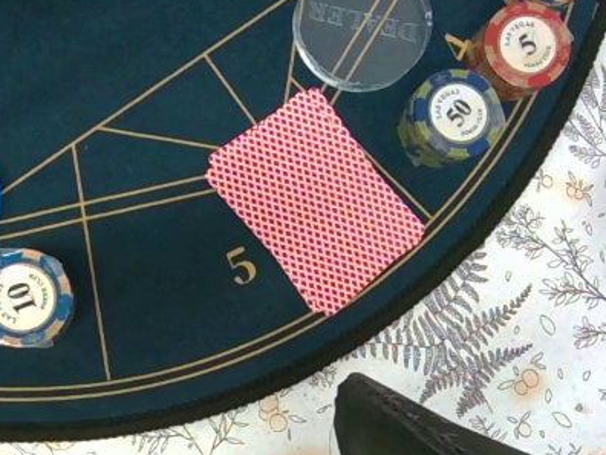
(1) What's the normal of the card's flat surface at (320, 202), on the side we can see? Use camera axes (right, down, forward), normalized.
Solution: x=0.25, y=-0.17, z=-0.95
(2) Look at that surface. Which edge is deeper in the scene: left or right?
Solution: Right.
